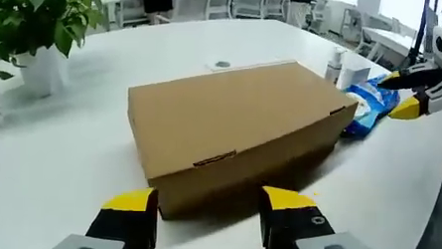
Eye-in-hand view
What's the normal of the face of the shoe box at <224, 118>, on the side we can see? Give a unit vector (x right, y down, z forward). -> [0.05, -0.76, -0.65]
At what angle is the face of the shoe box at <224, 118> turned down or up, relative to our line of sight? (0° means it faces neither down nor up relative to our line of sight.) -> up by 51 degrees
